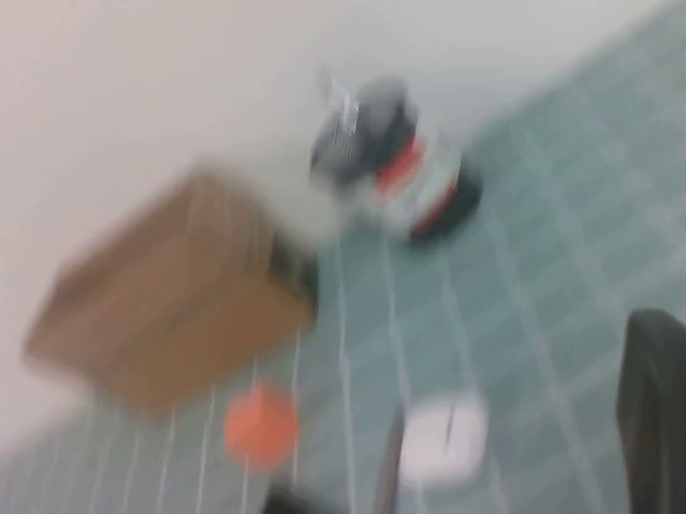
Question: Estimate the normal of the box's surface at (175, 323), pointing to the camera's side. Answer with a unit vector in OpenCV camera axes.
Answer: [-0.02, 0.58, -0.81]

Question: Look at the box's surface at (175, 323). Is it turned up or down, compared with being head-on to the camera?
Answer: Down

